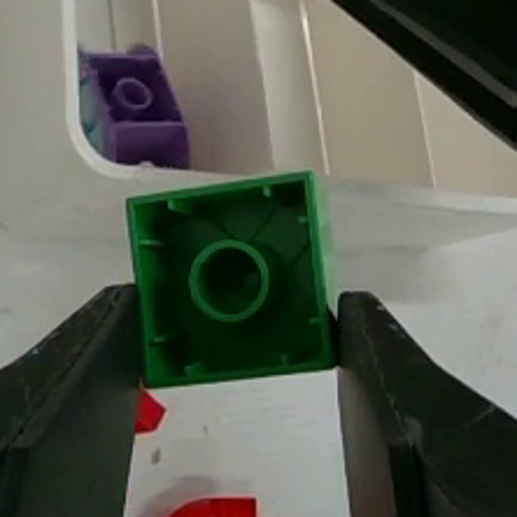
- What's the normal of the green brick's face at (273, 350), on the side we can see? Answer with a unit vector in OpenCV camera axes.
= (-0.28, 0.00, -0.96)
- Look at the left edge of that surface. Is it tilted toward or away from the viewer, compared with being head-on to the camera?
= away
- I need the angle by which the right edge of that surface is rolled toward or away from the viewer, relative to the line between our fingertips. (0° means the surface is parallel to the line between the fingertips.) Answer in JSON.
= {"direction": "toward", "degrees": 14}
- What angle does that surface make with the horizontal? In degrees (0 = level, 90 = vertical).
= 56°
